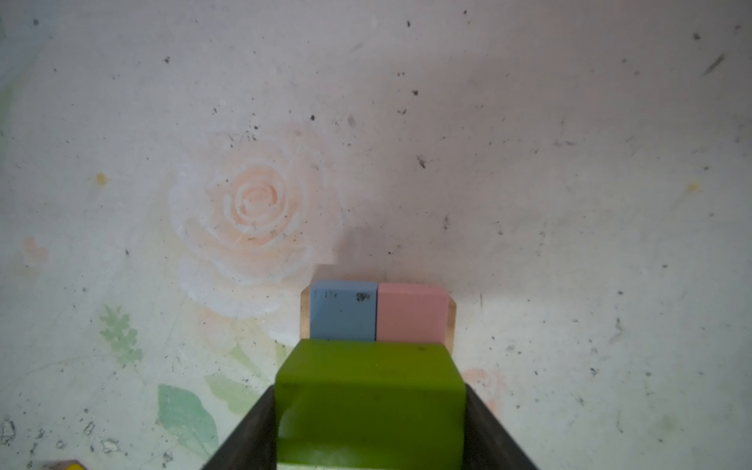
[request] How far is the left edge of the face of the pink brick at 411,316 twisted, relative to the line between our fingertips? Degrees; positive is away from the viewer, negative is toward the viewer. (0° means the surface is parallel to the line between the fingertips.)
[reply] 6
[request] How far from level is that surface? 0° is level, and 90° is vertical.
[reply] 2°
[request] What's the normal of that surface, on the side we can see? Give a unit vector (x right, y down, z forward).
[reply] [-0.06, 0.05, -1.00]
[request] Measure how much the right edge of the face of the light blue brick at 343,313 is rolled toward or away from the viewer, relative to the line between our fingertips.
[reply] 4° toward the viewer
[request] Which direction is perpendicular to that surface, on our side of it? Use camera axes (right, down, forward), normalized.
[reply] [-0.03, 0.04, -1.00]
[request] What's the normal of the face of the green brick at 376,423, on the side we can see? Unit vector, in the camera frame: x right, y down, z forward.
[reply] [-0.01, -0.03, -1.00]
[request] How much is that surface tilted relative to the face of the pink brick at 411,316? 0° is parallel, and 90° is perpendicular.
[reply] 5°
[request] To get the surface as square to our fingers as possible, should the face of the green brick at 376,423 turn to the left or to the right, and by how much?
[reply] Turn it 3° to the right
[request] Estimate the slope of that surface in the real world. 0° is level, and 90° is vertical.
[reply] 7°
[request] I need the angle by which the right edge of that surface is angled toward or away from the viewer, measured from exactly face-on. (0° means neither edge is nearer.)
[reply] 1° toward the viewer
